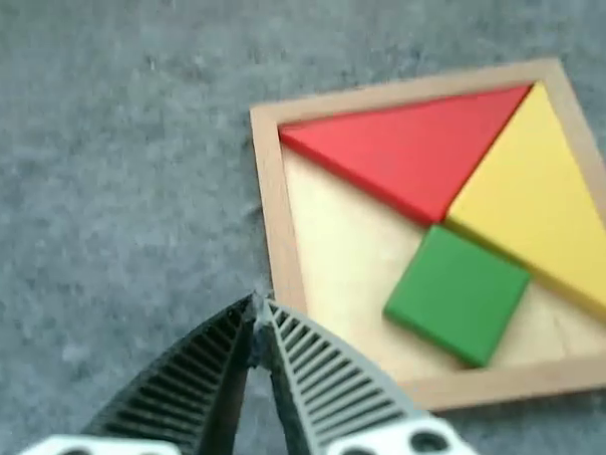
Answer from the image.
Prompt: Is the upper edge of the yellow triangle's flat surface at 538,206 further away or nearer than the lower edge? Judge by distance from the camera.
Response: Further away

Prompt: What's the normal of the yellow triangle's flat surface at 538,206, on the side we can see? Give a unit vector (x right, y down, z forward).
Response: [-0.02, -0.38, -0.93]

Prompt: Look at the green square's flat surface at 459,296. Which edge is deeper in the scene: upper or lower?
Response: The upper edge

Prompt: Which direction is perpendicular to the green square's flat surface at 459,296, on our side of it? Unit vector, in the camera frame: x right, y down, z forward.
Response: [-0.05, -0.38, -0.93]

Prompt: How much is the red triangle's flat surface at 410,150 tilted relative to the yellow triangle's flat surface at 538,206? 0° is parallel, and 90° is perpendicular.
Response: 3°

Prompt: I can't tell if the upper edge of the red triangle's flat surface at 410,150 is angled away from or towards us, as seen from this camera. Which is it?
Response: Away from us

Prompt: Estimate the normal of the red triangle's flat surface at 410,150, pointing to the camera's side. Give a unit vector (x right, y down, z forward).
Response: [-0.07, -0.40, -0.91]

